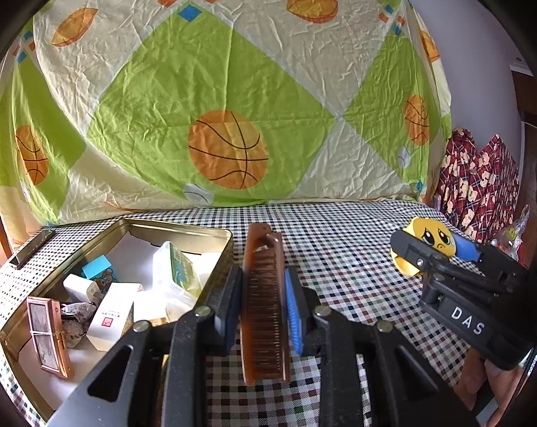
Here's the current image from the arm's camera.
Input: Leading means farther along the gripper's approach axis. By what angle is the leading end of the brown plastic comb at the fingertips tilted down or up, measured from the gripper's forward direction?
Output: 40 degrees up
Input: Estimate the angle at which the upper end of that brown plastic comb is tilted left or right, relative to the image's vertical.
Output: 2 degrees left
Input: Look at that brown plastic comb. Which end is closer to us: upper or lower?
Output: The lower end
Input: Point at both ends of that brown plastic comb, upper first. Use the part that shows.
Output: x=261, y=223 and x=266, y=385
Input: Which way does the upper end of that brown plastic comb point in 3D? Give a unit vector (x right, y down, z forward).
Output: [-0.05, -0.80, 0.60]
